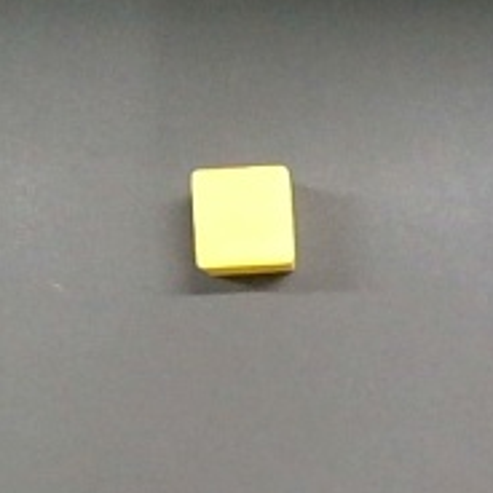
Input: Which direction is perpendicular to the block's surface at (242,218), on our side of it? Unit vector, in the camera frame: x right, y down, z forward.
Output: [-0.06, -0.13, -0.99]
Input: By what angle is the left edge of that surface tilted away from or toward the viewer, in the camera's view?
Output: 4° away from the viewer.
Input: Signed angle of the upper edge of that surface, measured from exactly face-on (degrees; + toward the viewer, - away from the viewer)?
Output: -9
